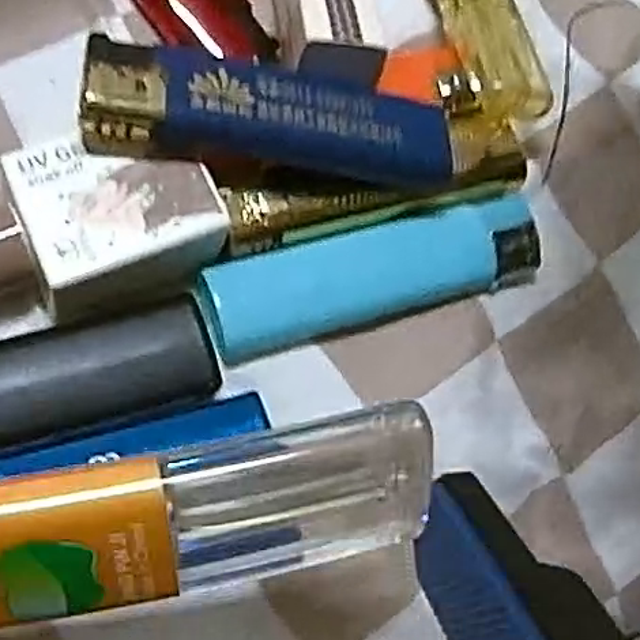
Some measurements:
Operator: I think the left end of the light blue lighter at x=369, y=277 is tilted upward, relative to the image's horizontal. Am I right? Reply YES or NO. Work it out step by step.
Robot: Ends: left x=204, y=330; right x=532, y=221
Result: NO
